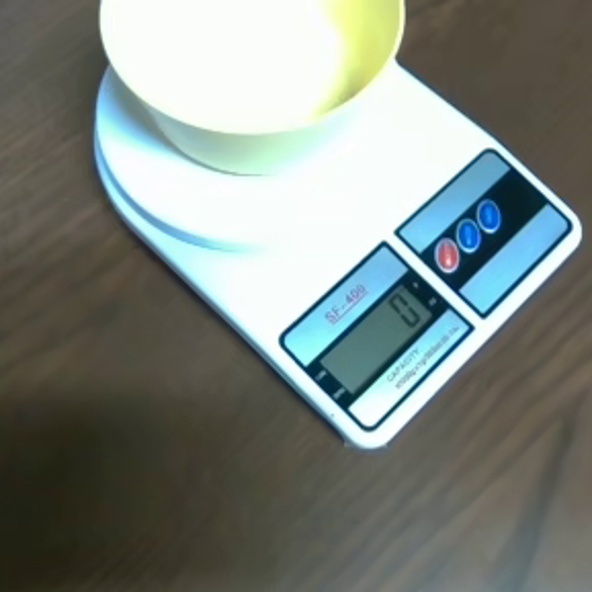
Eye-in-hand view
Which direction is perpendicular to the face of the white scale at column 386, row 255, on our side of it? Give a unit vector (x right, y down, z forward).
x=0.10, y=-0.36, z=-0.93
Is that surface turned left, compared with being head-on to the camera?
no
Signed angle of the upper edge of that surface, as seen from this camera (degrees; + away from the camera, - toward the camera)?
25
